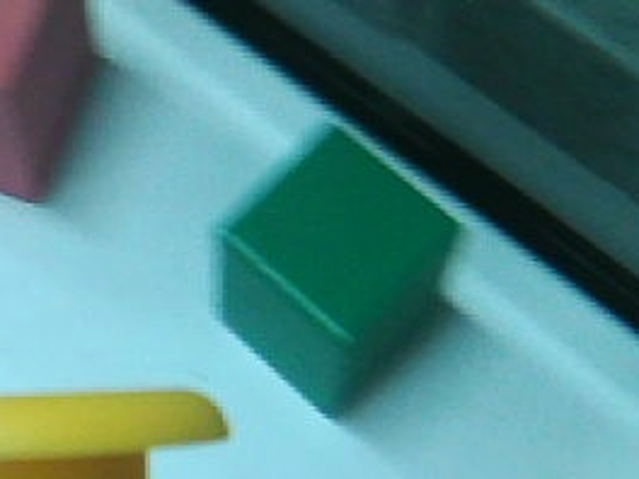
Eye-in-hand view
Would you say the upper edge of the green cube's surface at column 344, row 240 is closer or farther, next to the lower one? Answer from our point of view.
Farther
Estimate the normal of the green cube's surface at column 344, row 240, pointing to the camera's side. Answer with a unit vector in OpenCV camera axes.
(0.07, -0.49, -0.87)
